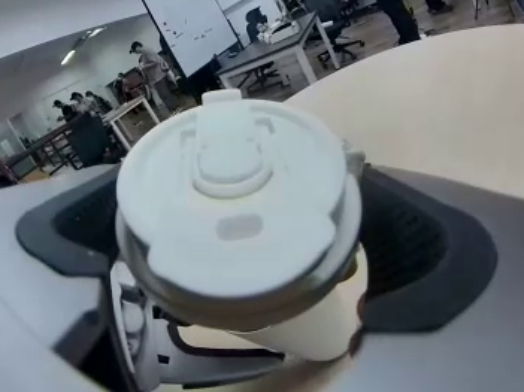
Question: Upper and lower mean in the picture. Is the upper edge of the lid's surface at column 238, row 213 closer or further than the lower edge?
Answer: further

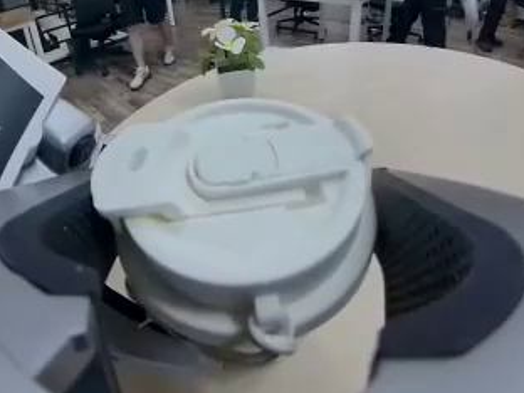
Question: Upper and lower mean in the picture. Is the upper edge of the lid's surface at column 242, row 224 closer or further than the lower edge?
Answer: further

